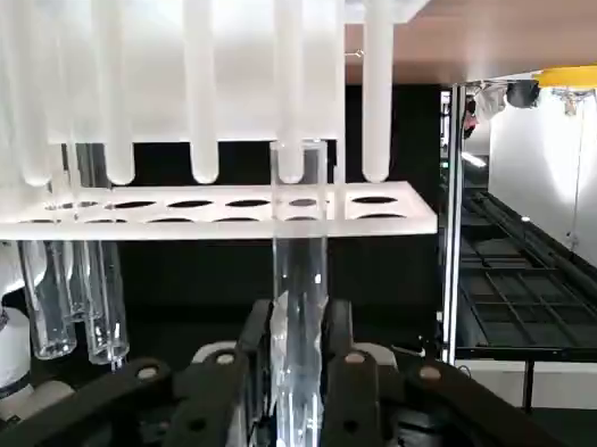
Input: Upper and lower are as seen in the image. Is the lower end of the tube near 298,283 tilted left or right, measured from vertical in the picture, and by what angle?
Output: 1 deg left.
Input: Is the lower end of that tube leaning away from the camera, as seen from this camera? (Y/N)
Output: Y
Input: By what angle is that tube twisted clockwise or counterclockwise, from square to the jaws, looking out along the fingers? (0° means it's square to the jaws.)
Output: 1 deg clockwise.
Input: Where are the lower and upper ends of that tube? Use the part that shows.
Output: 296,446 and 299,140
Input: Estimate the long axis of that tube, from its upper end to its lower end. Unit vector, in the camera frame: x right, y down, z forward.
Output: (-0.01, 0.99, 0.14)
